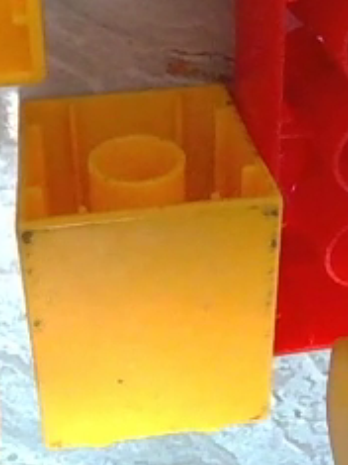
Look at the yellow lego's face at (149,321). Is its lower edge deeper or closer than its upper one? deeper
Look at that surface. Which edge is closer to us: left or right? the left edge
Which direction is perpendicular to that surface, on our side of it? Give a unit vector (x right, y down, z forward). x=0.20, y=0.60, z=-0.78
